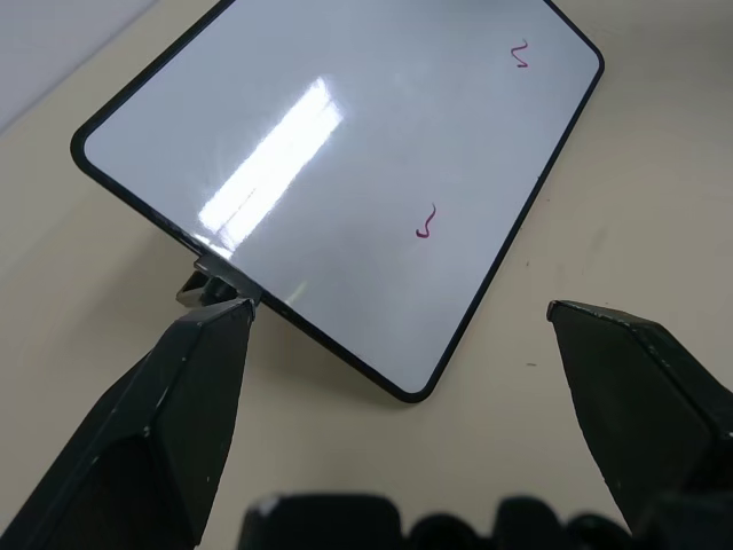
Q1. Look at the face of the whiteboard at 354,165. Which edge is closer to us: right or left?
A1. left

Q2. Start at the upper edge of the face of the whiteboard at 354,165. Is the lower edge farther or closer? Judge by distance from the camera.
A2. closer

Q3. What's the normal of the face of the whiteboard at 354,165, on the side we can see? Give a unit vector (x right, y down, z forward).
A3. (0.37, -0.16, -0.92)

